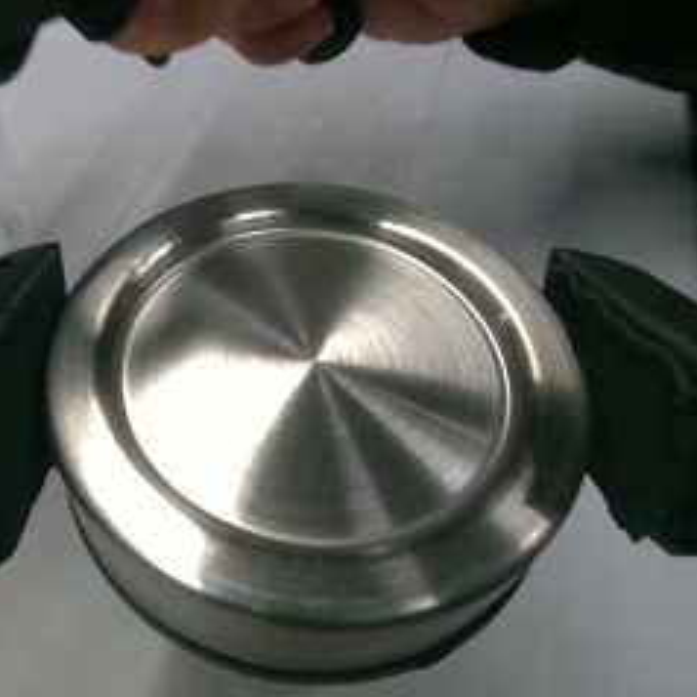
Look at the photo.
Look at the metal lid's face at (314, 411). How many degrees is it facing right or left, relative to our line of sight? right by 6 deg
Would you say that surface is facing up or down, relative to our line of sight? up
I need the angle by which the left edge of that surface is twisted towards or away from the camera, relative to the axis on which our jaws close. towards the camera by 1 deg
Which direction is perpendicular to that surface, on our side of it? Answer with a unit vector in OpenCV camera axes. x=0.14, y=-0.54, z=-0.83
